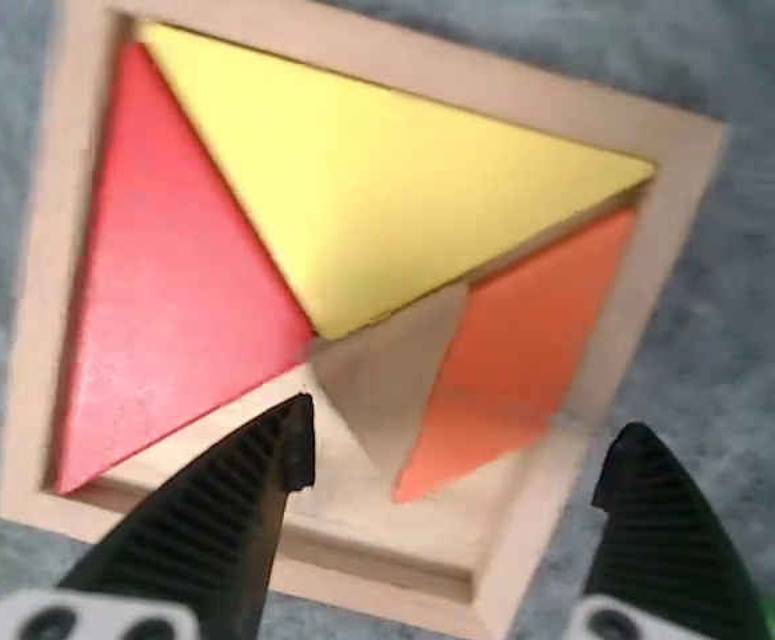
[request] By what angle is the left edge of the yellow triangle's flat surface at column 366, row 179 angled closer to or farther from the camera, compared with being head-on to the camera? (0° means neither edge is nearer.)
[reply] 3° farther
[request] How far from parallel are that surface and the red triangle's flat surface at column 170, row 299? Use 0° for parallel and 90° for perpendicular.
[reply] 1°
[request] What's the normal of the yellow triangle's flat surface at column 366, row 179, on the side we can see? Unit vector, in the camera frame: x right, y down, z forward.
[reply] (-0.02, 0.30, -0.95)
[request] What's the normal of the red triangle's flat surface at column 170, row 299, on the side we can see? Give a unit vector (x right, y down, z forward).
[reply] (-0.04, 0.29, -0.96)
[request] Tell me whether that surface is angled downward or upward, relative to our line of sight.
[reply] down
